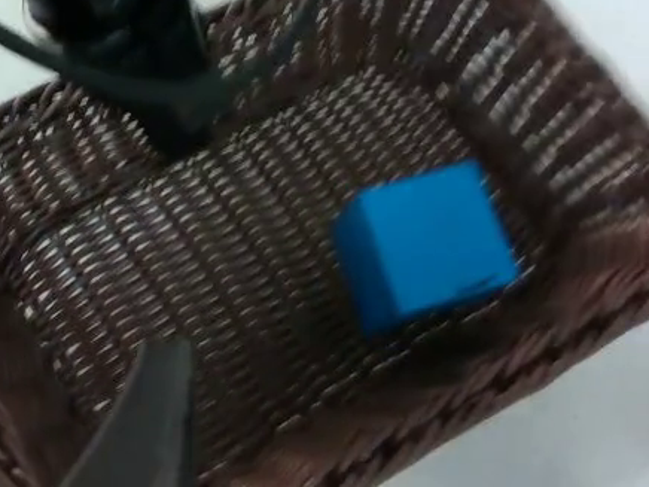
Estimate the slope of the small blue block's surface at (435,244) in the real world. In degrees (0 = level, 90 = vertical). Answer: 5°
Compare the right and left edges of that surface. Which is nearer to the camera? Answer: Left
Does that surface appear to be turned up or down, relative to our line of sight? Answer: Up
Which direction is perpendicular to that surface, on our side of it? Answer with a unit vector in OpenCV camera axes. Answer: [0.15, -0.33, -0.93]
